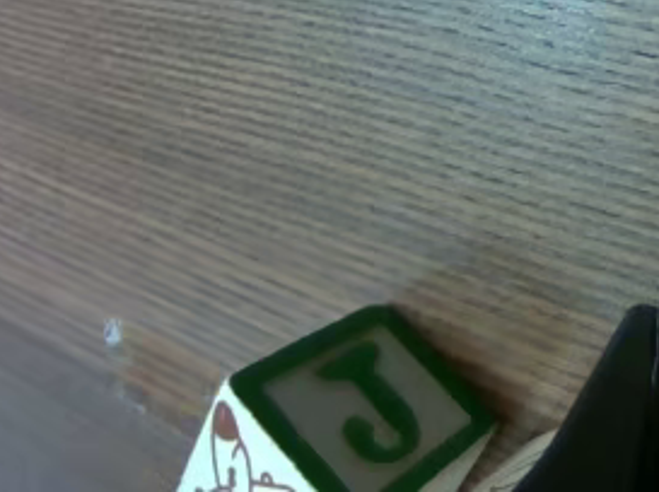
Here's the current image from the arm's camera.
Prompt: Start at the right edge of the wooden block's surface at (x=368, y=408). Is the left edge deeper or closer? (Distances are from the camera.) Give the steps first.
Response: Normal (right, down, forward): [0.28, -0.71, -0.65]
Result: Closer

